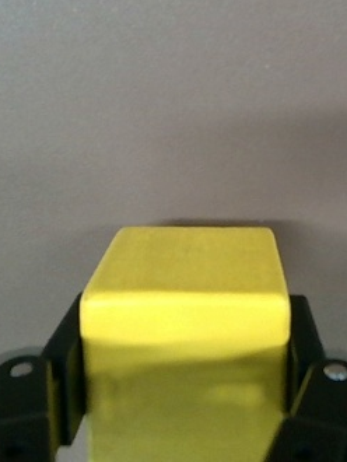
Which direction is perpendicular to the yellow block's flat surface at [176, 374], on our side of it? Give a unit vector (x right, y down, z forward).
[-0.10, 0.33, -0.94]

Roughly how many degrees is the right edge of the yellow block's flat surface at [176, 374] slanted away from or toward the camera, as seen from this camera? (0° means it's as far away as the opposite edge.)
toward by 6°

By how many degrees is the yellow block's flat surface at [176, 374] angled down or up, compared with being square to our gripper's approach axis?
down by 2°

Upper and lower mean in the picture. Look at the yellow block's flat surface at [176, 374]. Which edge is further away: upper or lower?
lower

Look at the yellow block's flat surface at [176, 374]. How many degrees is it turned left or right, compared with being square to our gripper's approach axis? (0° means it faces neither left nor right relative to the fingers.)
0°

